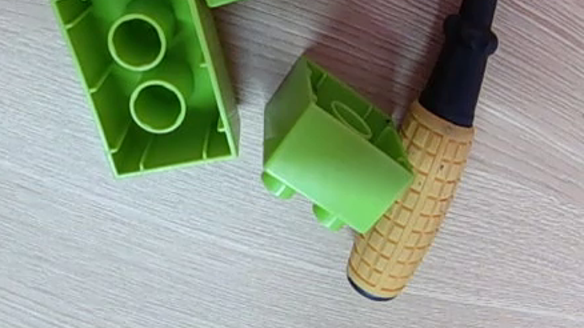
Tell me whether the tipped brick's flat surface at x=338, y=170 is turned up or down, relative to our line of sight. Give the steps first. Normal (right, down, forward): (0.03, 0.48, -0.88)
Result: down
